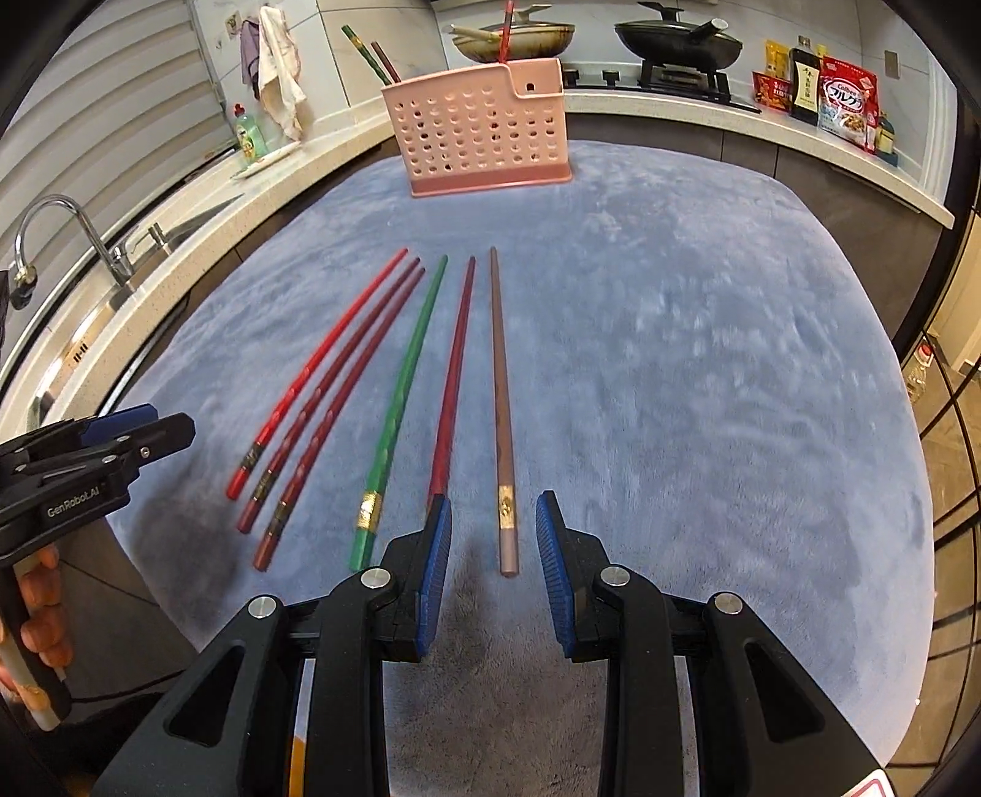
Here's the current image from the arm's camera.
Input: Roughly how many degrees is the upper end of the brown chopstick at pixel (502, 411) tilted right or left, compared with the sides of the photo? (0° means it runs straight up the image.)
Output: Left by 3 deg.
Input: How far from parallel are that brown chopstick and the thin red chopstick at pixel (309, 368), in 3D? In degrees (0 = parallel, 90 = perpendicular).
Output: 22 deg.
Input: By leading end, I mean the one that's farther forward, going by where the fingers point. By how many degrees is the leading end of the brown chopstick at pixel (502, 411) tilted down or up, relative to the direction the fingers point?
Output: Up by 39 deg.
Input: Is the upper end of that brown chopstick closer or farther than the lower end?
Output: Farther.
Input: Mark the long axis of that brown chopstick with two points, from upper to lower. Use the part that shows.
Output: (493, 247) and (510, 576)
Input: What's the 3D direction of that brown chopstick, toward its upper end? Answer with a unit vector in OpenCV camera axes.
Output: [-0.02, -0.79, 0.62]
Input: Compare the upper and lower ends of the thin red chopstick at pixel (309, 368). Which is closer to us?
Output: The lower end.
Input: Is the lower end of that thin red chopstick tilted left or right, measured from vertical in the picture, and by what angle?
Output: Left by 35 deg.
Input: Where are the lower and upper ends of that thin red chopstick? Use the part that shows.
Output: (229, 498) and (406, 248)
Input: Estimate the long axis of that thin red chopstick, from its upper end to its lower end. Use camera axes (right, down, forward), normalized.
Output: [-0.34, 0.78, -0.53]
